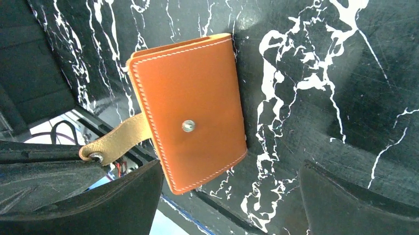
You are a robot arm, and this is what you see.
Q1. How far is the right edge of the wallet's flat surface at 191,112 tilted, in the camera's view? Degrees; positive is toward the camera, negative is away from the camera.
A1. -28

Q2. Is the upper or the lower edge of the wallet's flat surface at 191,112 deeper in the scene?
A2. the lower edge

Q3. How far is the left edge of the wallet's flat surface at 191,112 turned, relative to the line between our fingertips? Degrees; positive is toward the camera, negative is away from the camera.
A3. 36

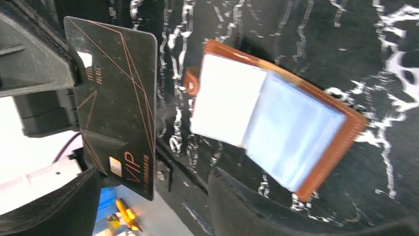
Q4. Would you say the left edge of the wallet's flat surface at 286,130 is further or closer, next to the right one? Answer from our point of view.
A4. further

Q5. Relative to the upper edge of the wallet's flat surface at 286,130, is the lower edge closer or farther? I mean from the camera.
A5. farther

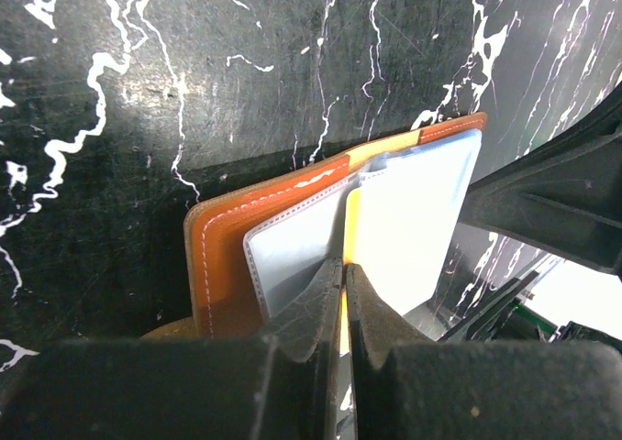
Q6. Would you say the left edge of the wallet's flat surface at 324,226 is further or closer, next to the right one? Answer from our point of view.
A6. closer

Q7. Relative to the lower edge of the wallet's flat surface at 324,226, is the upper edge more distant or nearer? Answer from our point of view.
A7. nearer

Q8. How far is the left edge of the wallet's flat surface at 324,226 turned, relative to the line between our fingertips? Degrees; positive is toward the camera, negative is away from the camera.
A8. 44

